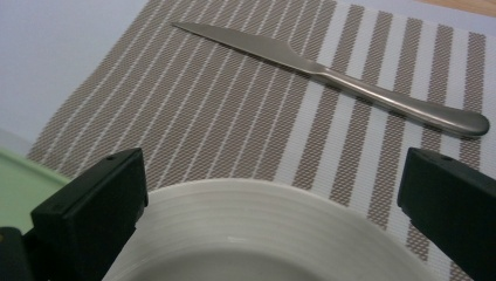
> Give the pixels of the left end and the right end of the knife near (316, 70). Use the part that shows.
(175, 16) and (484, 135)
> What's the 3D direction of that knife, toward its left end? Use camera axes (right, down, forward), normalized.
(-0.87, -0.43, 0.25)
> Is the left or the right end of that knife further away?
left
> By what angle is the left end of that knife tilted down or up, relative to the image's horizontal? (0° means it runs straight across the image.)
up by 21 deg
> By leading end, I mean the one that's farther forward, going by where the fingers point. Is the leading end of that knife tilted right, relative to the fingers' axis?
no
